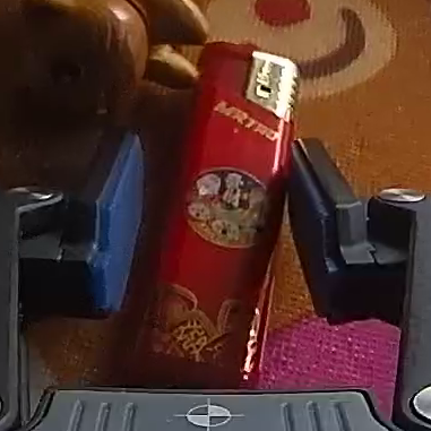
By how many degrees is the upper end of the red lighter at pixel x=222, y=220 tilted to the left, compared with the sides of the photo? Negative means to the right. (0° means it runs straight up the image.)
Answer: -9
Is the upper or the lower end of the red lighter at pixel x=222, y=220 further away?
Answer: Upper
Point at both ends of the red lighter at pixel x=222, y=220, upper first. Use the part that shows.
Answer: x=248, y=45 and x=195, y=394
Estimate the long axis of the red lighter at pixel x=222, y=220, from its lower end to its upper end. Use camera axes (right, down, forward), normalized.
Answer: (0.14, -0.89, 0.43)
